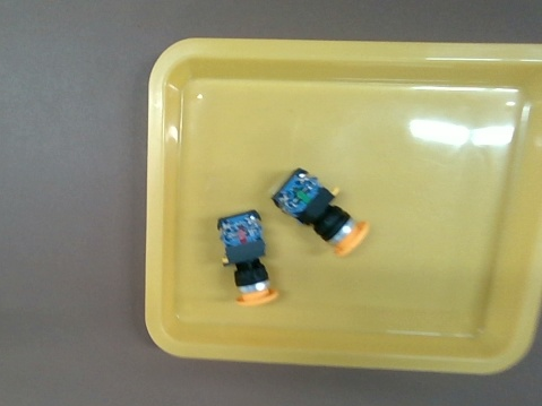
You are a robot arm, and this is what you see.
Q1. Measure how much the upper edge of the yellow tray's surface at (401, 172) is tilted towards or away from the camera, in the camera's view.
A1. 1 deg towards

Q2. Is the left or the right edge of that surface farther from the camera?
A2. right

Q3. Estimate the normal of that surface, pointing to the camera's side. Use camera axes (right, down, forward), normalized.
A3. [0.12, 0.07, -0.99]

